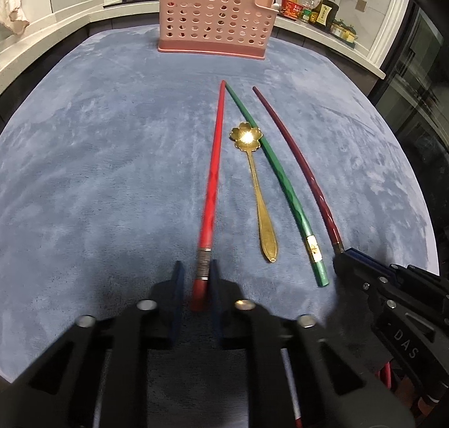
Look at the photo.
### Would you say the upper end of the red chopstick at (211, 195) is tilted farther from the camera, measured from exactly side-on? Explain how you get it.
Ends: upper (223, 80); lower (196, 311)
Axis, lower to upper (right, down, forward): x=0.08, y=-0.91, z=0.42
Result: yep

